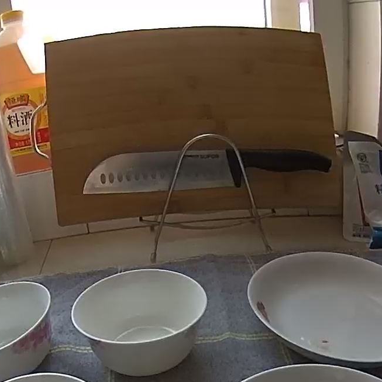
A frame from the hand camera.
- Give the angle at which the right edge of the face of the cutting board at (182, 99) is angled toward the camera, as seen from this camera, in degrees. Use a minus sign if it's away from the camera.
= -3
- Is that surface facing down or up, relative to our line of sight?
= up
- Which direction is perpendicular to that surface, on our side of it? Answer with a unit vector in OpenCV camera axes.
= (0.08, -0.08, -0.99)
